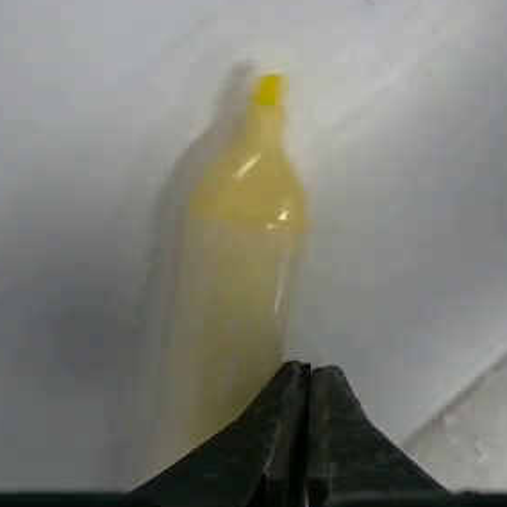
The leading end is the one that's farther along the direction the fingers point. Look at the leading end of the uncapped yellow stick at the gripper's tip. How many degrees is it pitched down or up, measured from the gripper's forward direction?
Up by 58°.

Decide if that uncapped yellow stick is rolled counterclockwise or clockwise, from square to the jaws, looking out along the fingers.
Clockwise.

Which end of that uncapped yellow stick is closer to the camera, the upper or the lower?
The upper end.

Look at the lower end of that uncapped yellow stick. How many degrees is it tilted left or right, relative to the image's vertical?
Left by 11°.

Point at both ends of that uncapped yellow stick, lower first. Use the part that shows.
<199, 469> and <275, 74>

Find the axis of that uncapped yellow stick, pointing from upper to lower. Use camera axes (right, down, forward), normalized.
[-0.19, 0.94, 0.27]

